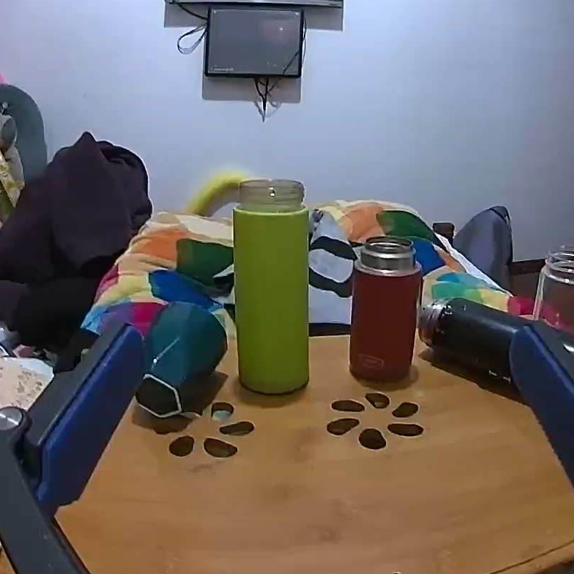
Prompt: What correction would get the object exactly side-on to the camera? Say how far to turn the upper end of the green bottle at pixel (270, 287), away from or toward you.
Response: Turn it away from me by 21°

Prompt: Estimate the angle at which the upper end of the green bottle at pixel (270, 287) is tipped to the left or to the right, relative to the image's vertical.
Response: To the left by 1°

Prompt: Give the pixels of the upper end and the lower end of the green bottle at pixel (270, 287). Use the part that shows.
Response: (269, 180) and (274, 393)

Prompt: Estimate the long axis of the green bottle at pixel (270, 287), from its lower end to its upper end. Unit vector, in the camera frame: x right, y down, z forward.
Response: (-0.01, -0.94, -0.34)

